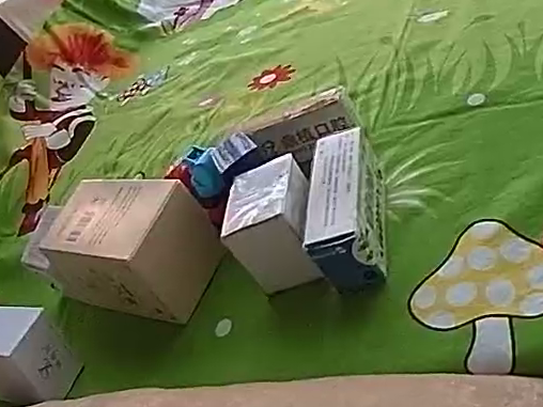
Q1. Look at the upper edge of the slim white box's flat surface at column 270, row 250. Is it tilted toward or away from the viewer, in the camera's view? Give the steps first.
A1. Normal (right, down, forward): (-0.11, 0.69, -0.72)
Result: Toward

